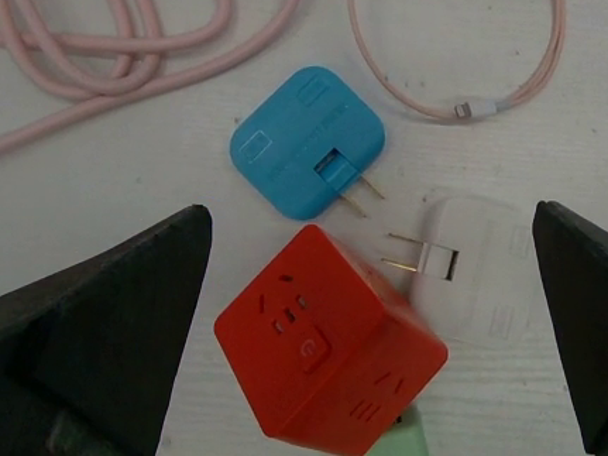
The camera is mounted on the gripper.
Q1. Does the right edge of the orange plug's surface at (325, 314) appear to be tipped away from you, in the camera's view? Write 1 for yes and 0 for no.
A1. 0

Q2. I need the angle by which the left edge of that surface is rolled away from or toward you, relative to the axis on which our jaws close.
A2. 25° away from me

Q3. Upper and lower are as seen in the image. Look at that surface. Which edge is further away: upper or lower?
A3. The upper edge

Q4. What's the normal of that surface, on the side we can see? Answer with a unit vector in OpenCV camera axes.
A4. x=-0.54, y=-0.44, z=-0.72

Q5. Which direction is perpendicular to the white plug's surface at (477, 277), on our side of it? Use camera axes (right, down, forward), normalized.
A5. x=-0.14, y=0.02, z=-0.99

